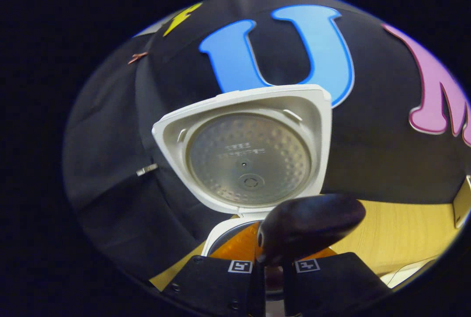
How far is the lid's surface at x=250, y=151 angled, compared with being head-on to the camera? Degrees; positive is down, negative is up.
32
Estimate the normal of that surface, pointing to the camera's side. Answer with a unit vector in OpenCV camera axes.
x=-0.15, y=0.57, z=-0.81
